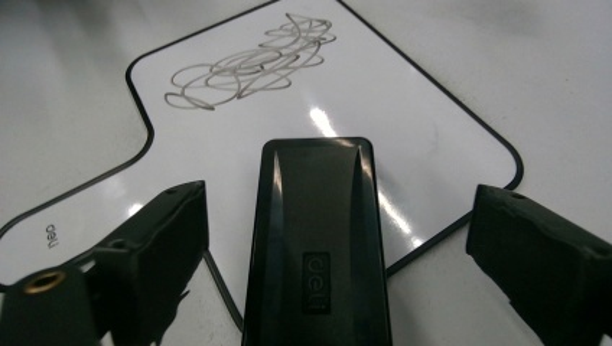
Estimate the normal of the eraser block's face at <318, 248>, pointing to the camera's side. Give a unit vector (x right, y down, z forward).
(-0.08, -0.49, -0.87)
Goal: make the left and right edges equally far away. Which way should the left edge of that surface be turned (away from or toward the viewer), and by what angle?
turn it 3 degrees toward the viewer
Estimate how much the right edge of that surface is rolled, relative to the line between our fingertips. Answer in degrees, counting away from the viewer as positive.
-5
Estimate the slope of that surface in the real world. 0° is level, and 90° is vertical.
2 degrees
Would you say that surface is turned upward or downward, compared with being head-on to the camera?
up
